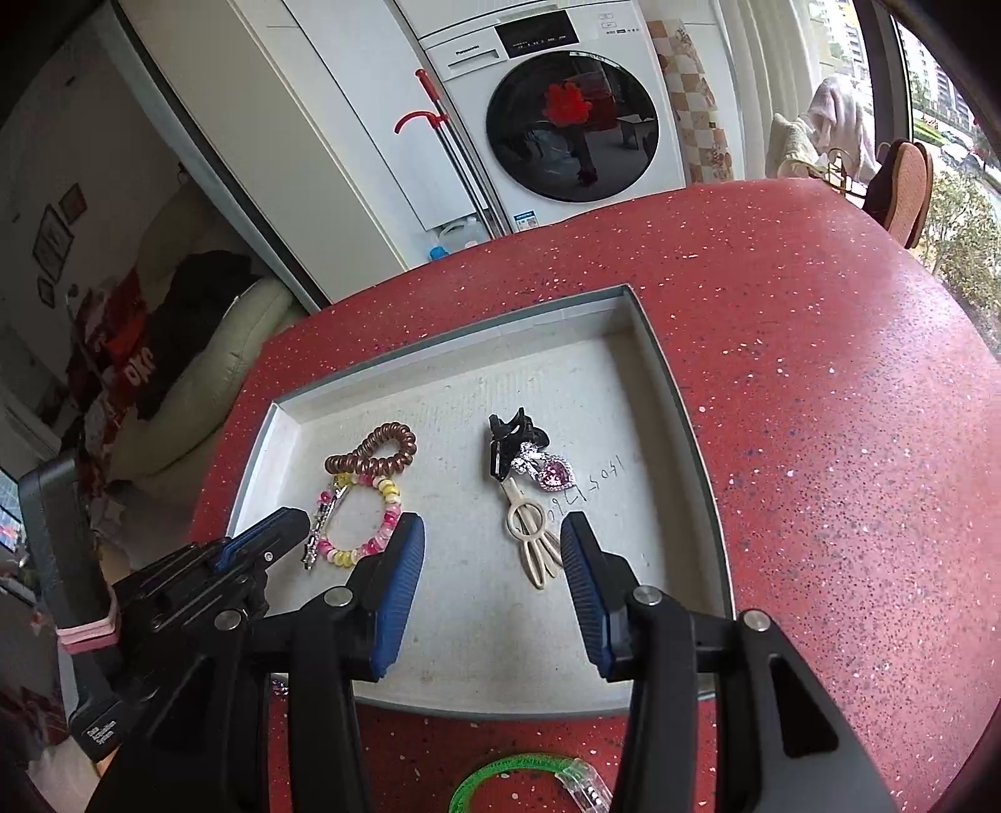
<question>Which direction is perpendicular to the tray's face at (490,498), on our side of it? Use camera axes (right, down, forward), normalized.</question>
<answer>x=-0.36, y=-0.58, z=-0.73</answer>
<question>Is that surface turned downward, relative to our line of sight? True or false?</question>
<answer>false</answer>
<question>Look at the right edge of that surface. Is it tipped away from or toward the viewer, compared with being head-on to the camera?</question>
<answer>toward the viewer</answer>
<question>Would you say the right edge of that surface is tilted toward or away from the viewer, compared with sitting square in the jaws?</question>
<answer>toward the viewer</answer>
